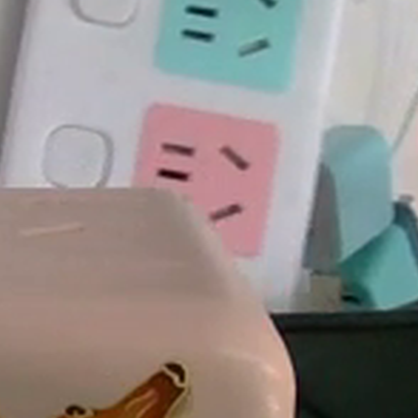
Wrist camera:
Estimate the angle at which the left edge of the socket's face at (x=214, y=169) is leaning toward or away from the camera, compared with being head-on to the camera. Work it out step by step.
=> Normal (right, down, forward): (0.07, 0.00, -1.00)
Result: 4° toward
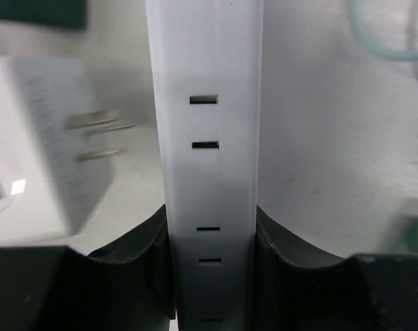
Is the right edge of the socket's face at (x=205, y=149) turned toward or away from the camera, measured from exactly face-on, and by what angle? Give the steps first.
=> Normal (right, down, forward): (0.01, 0.31, -0.95)
Result: 0°
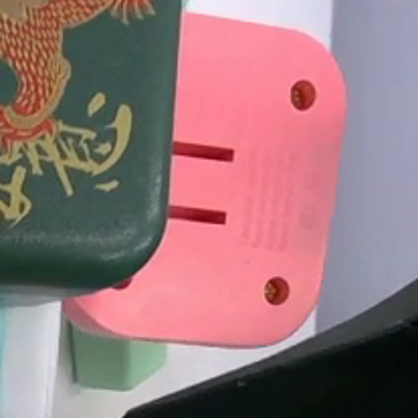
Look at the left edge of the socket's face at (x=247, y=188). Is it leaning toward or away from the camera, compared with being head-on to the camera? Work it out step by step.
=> Normal (right, down, forward): (0.43, -0.19, -0.88)
Result: Toward
